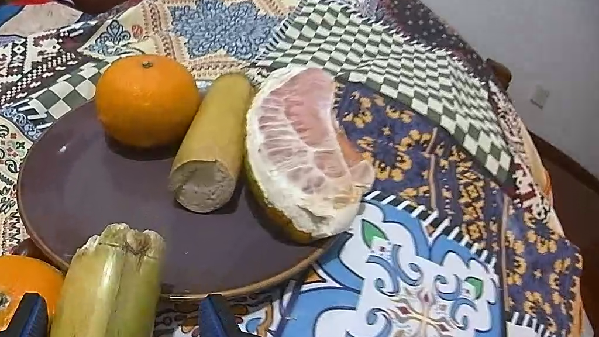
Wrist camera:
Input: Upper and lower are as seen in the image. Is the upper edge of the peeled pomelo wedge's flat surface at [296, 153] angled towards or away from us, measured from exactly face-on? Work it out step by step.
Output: Normal (right, down, forward): x=0.02, y=-0.63, z=-0.78
Result: away from us
